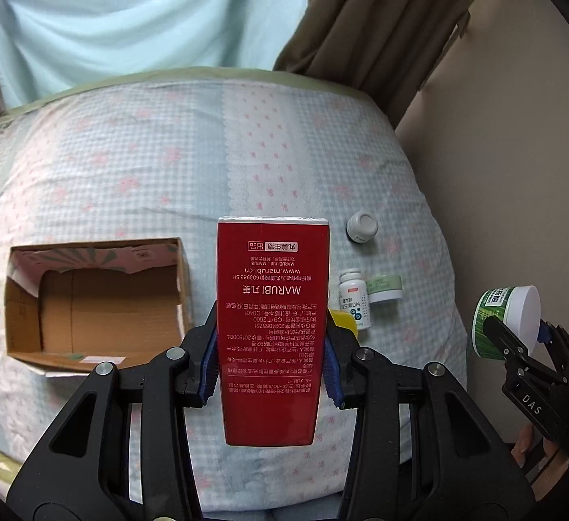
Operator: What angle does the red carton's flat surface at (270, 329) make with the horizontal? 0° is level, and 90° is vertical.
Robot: 20°.
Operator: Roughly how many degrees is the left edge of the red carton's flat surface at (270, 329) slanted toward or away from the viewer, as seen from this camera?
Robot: Toward by 2°.
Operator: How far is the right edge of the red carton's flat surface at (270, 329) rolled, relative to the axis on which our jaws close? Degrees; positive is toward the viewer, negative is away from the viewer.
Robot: -1
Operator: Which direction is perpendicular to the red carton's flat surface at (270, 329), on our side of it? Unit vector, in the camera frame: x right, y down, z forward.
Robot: (0.10, 0.03, -0.99)
